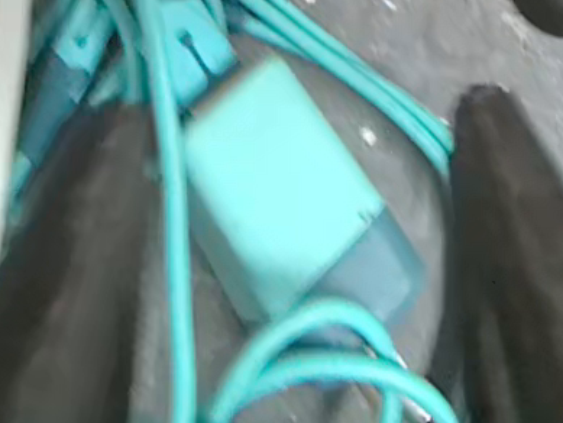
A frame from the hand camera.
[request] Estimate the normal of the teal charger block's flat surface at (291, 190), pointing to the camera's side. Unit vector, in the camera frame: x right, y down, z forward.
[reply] [0.10, -0.03, -0.99]
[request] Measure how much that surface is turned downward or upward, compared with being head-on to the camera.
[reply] Upward by 3°
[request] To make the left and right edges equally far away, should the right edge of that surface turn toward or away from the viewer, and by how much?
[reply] Turn it toward the viewer by 6°
